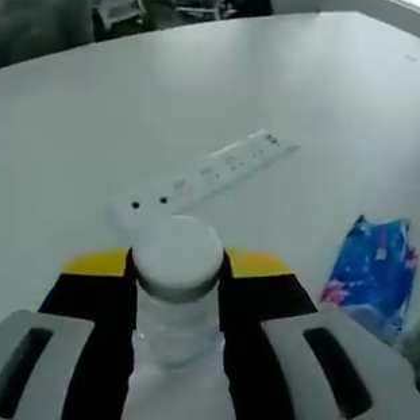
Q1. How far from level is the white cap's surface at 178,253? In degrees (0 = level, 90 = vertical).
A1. 9°

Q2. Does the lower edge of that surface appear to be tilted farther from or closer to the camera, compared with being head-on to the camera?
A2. closer to the camera

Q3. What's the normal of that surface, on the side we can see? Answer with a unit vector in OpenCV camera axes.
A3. [0.05, -0.69, -0.72]

